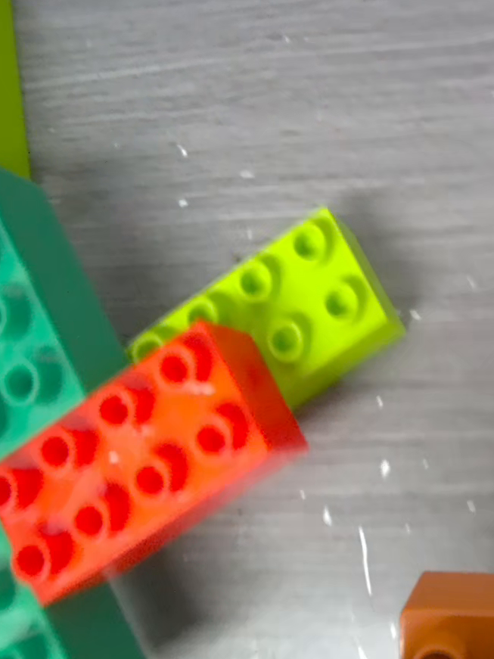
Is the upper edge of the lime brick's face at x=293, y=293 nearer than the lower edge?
no

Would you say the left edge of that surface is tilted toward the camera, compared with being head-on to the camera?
no

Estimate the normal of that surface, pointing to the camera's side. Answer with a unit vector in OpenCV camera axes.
x=-0.48, y=-0.15, z=-0.86

